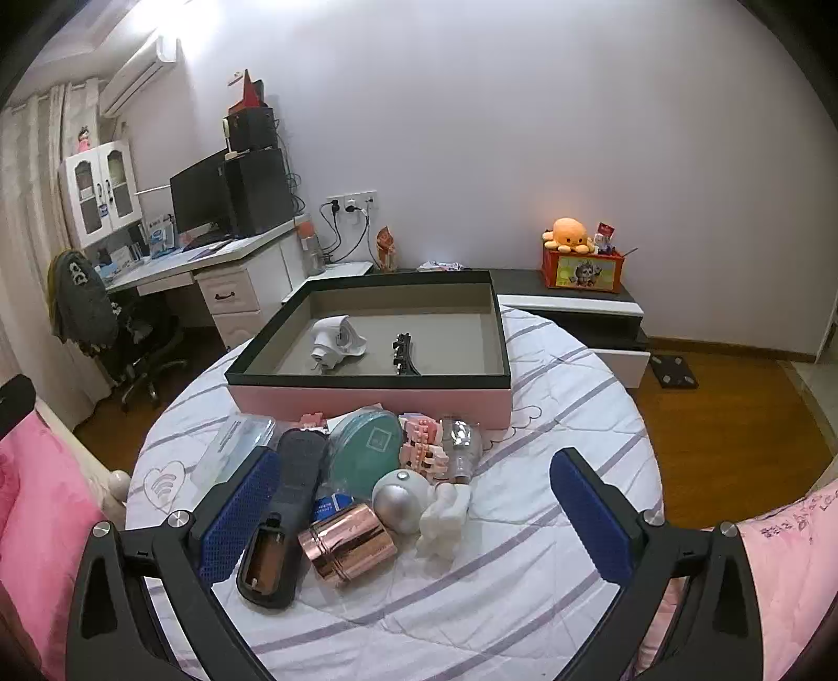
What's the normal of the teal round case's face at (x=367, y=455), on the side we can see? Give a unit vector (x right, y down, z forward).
[0.40, 0.06, -0.91]
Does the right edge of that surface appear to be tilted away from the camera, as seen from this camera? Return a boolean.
true
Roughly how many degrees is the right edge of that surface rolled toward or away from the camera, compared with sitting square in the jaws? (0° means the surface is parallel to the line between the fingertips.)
23° away
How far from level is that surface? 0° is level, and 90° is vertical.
66°
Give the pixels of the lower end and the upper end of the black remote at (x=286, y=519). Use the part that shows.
(x=264, y=608) and (x=313, y=428)
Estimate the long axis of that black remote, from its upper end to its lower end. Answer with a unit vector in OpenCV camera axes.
[-0.08, 0.65, -0.76]
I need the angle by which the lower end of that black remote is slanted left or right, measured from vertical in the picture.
15° left
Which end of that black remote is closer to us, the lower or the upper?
lower
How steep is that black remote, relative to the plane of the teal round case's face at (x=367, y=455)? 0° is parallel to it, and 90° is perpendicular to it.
44°
